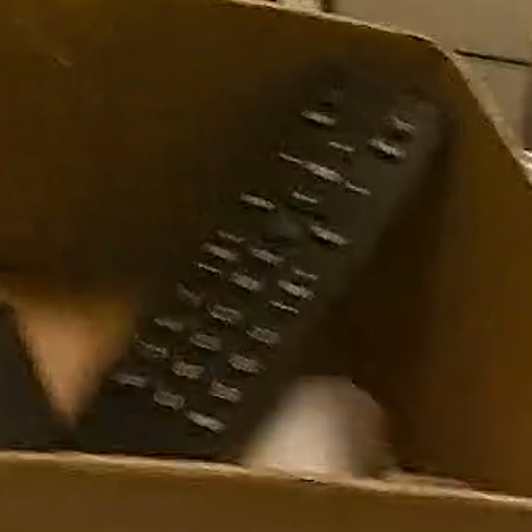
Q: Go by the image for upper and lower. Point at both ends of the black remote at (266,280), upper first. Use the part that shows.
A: (401,79) and (131,485)
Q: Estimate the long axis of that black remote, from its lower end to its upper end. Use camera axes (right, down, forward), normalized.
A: x=0.51, y=-0.78, z=0.36
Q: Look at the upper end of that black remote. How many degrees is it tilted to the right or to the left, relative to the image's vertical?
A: Right by 34 degrees.
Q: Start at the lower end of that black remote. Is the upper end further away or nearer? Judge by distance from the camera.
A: Further away.
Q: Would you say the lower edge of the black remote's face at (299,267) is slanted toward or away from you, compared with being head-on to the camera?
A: Toward.
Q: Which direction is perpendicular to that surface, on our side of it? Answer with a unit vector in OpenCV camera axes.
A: x=-0.05, y=-0.45, z=-0.89
